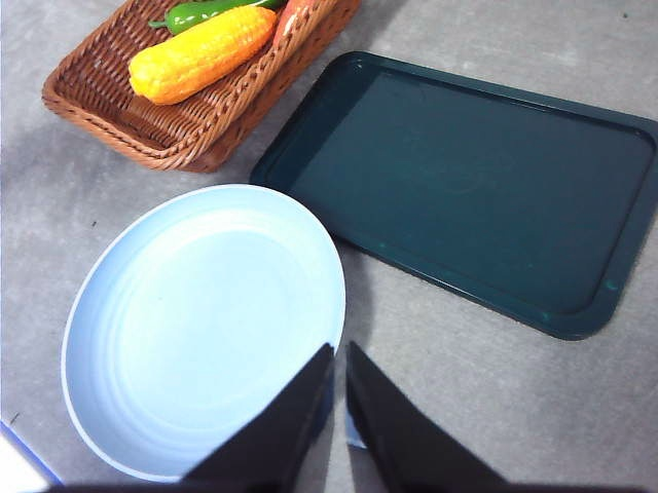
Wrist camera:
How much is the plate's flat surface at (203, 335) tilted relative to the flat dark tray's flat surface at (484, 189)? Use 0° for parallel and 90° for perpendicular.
0 degrees
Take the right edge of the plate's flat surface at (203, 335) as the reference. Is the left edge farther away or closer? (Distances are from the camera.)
Farther away
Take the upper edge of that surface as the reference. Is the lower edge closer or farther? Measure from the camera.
Closer
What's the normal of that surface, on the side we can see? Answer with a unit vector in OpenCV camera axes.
[-0.26, -0.44, -0.86]
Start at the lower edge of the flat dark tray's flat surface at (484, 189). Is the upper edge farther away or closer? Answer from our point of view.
Farther away
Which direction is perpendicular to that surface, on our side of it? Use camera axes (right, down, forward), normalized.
[-0.26, -0.44, -0.86]
